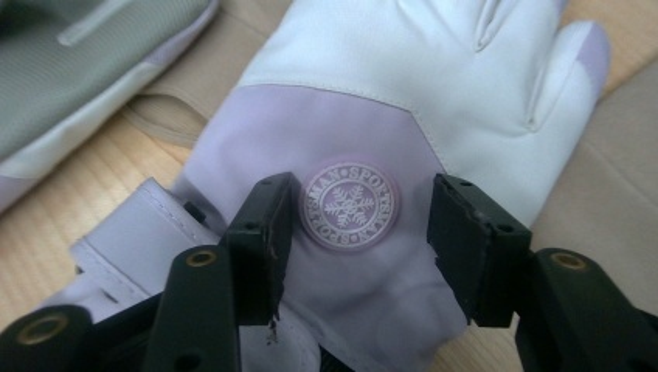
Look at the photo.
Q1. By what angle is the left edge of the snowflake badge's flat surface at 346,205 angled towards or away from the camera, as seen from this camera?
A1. Towards by 4°.

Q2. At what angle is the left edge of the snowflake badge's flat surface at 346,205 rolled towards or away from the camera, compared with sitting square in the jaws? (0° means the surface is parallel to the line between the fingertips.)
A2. Towards by 1°.

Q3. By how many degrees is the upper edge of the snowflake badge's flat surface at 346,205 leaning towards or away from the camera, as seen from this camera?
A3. 0°.

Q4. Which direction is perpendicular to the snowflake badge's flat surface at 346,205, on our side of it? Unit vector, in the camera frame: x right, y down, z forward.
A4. (0.02, -0.05, -1.00)

